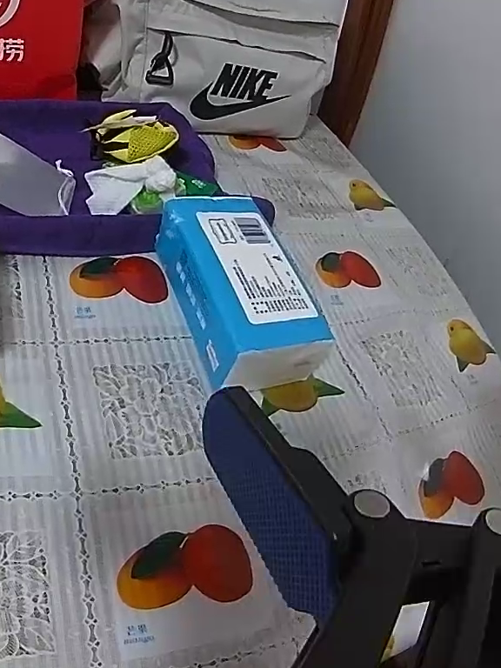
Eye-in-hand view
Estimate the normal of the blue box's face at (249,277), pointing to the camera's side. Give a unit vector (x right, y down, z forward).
[0.38, -0.60, -0.71]

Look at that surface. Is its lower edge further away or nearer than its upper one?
Nearer.

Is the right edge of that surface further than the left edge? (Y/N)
Y

